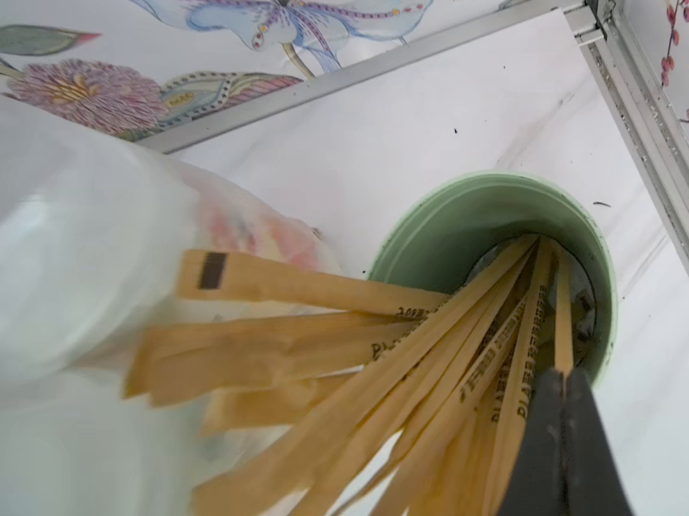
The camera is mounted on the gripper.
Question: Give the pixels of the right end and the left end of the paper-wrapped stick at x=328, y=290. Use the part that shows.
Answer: x=445, y=309 and x=179, y=266

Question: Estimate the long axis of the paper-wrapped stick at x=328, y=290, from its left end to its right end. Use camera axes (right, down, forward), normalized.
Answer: [0.83, 0.24, 0.51]

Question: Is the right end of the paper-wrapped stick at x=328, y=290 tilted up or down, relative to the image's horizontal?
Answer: down

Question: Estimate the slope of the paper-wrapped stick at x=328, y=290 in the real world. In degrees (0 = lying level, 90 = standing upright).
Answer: 60°

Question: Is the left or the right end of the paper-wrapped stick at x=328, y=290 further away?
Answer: right

